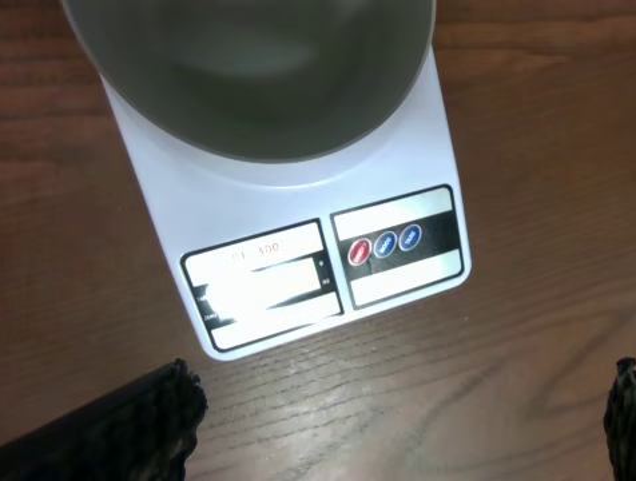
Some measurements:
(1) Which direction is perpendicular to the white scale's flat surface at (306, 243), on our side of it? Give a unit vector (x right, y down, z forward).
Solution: [0.13, 0.24, -0.96]
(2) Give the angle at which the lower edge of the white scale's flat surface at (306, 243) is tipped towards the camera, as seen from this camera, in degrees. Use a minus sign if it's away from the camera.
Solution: -14
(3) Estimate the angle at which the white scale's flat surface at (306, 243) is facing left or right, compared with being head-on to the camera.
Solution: 6 degrees right
